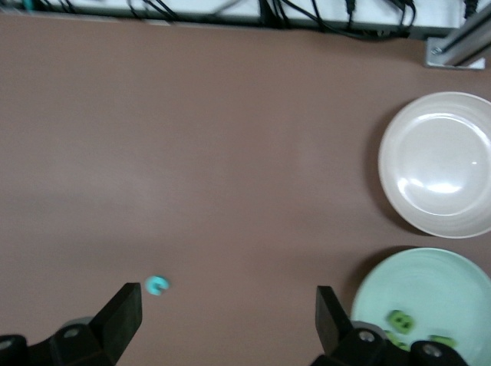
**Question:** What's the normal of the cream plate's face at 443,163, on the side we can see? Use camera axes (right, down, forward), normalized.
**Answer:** x=-0.01, y=-0.05, z=-1.00

